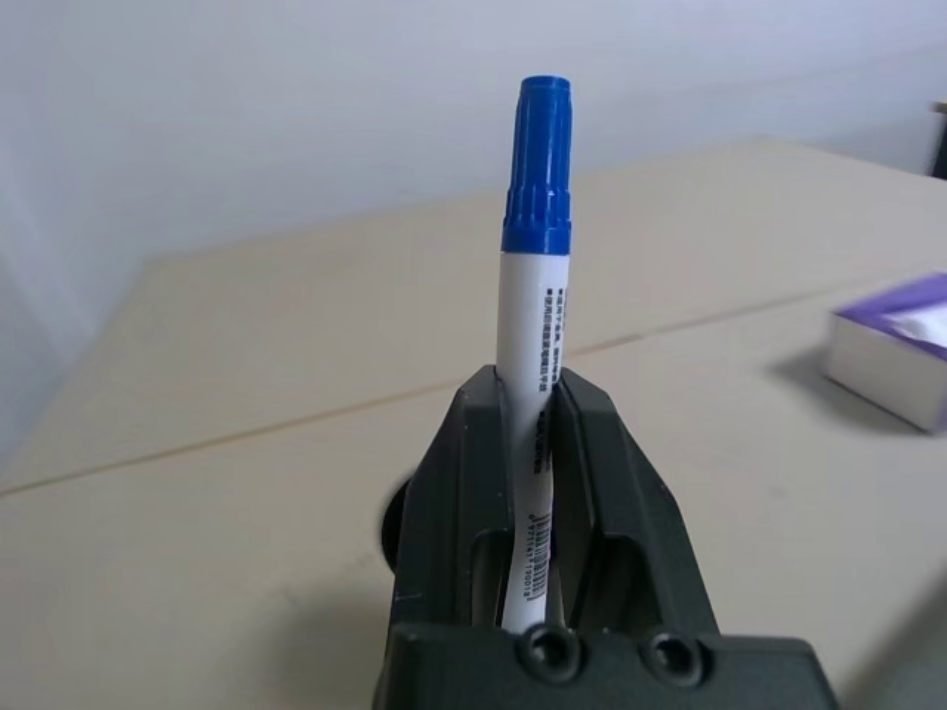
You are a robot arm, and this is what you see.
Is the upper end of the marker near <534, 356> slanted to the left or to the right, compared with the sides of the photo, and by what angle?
0°
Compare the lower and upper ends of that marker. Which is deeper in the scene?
Lower
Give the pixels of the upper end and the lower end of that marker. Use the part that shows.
<535, 77> and <531, 633>
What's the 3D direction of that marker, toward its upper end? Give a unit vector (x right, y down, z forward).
(-0.01, -0.99, -0.14)
